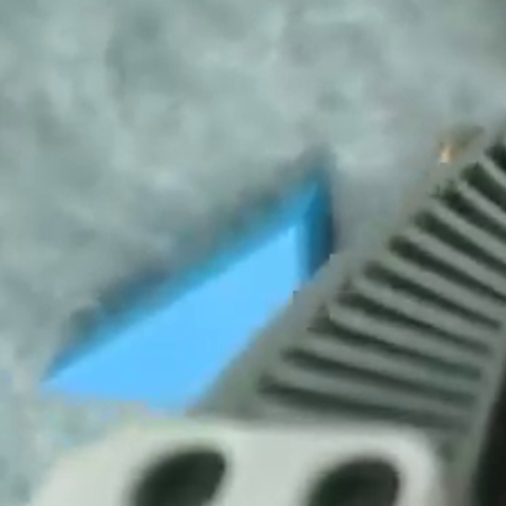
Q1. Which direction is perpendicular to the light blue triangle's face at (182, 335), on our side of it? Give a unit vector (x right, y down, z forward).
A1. x=-0.29, y=0.65, z=-0.71

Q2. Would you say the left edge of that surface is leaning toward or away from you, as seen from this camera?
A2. Away.

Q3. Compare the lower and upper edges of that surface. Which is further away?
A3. Lower.

